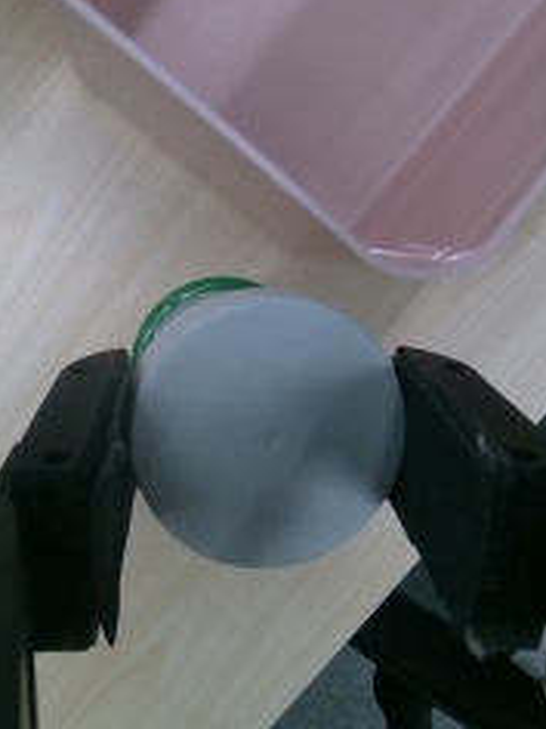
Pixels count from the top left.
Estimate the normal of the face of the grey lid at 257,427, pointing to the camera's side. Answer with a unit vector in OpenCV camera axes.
x=0.19, y=0.18, z=-0.96
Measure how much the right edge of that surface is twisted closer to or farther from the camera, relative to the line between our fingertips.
5 deg farther.
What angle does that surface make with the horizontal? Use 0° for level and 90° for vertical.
1 deg.
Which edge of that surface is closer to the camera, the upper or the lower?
Upper.
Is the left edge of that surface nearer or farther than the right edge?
Nearer.
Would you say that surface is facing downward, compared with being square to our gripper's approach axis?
No.
